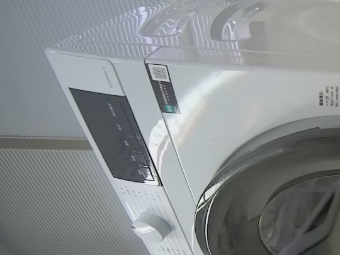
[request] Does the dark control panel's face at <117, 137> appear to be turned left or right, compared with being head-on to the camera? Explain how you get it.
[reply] Normal (right, down, forward): (-0.51, 0.51, -0.70)
Result: left
